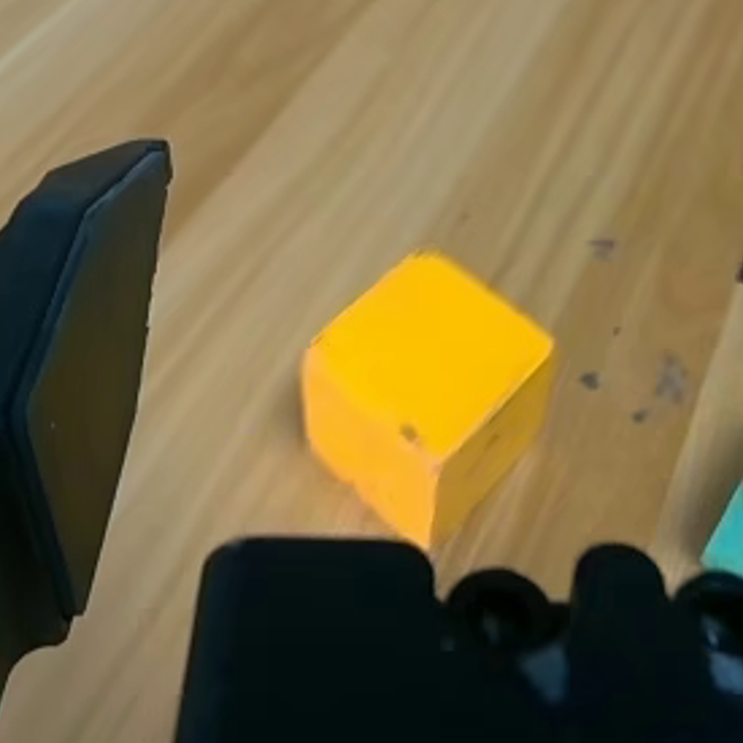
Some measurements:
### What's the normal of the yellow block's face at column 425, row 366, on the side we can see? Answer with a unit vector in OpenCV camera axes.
x=0.03, y=-0.51, z=-0.86

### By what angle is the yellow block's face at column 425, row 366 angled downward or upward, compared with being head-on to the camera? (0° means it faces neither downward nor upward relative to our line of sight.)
up by 31°

